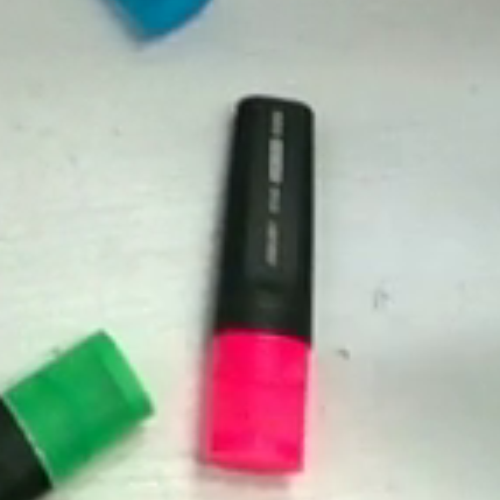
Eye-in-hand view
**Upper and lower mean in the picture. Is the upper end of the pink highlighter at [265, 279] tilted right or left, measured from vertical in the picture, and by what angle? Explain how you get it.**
Ends: upper [277, 97]; lower [251, 475]
Result: right by 4 degrees

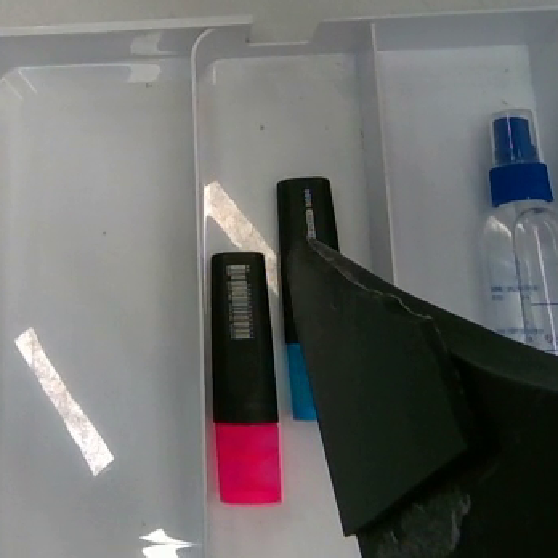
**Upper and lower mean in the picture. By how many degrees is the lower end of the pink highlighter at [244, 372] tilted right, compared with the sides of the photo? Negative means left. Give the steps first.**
Ends: lower [254, 504]; upper [235, 253]
Result: 4

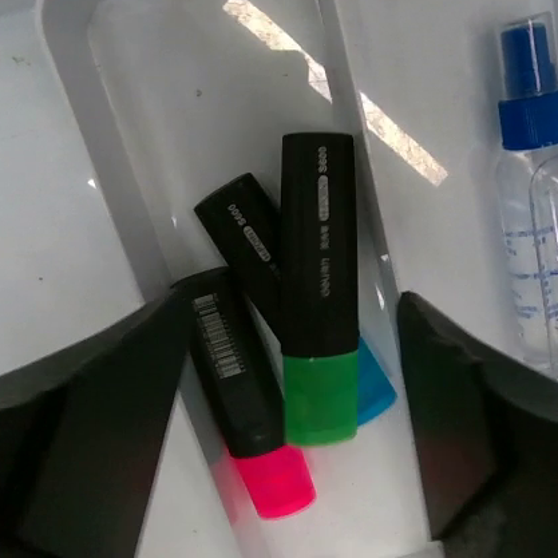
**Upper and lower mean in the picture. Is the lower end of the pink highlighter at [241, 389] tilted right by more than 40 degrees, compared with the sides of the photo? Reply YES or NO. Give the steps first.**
Ends: lower [284, 517]; upper [202, 272]
Result: NO

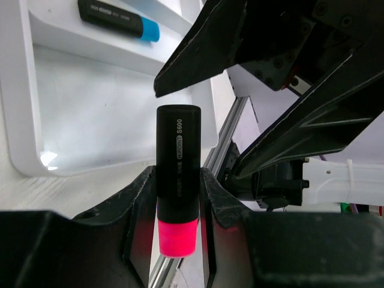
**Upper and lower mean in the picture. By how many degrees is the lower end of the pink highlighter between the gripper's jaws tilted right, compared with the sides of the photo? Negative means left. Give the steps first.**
Ends: lower [178, 257]; upper [178, 105]
Result: 0

